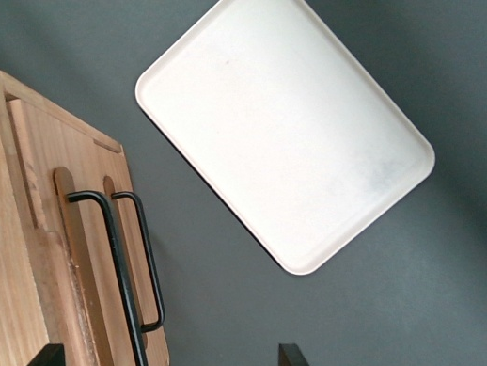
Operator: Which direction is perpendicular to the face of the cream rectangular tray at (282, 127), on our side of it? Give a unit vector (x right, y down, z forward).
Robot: (0.07, -0.04, -1.00)
